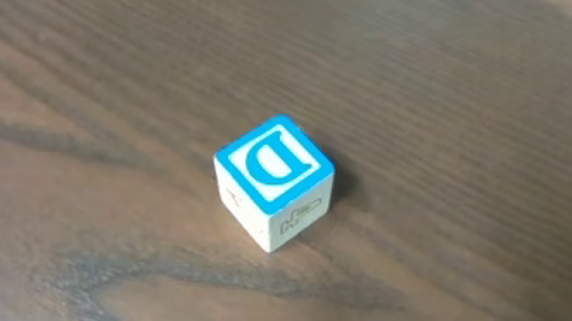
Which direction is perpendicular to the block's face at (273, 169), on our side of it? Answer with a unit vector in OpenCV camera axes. [0.01, -0.50, -0.86]
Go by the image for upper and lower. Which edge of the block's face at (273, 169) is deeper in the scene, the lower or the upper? The upper edge.
